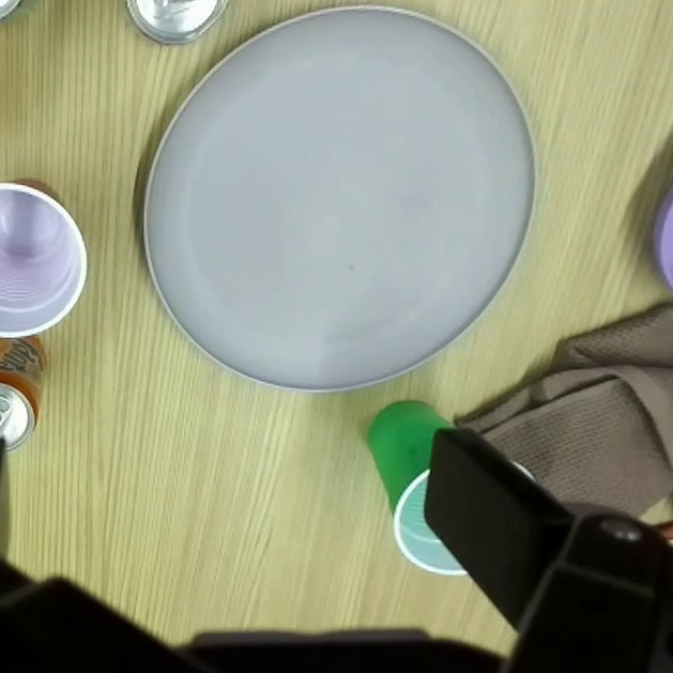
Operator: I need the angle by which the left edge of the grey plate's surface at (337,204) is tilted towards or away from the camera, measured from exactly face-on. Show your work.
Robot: Normal (right, down, forward): (0.24, 0.32, -0.92)
Result: 14 degrees towards
